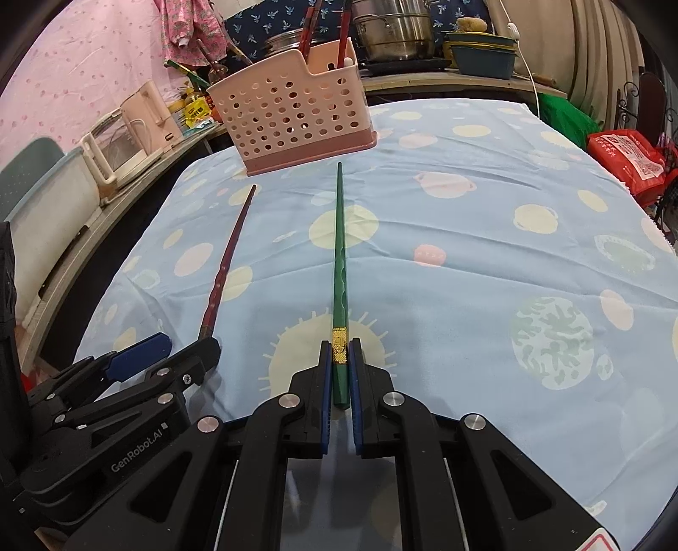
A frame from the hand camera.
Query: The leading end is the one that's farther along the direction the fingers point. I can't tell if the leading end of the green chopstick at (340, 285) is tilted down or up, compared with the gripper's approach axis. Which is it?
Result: up
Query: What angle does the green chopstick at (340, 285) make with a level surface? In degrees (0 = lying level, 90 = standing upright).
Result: 1 degree
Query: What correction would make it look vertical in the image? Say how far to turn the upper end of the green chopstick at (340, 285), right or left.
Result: 0 degrees
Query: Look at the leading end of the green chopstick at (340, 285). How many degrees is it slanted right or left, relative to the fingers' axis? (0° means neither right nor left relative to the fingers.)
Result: 0 degrees
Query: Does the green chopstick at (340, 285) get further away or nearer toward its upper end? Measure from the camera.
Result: further away
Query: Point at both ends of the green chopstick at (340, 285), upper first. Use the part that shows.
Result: (339, 162) and (341, 409)
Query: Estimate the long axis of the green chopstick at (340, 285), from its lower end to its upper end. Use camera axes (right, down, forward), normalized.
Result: [0.00, -0.73, 0.69]
